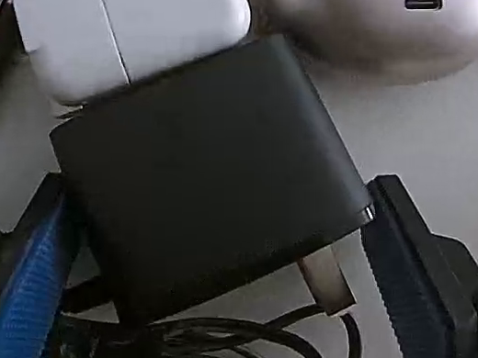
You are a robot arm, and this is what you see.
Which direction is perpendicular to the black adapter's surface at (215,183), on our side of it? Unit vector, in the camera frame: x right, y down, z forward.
x=0.05, y=0.02, z=-1.00
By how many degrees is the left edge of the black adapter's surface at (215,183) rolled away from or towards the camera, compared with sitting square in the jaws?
0°
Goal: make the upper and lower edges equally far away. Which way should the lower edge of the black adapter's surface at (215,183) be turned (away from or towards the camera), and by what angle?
Turn it towards the camera by 2°
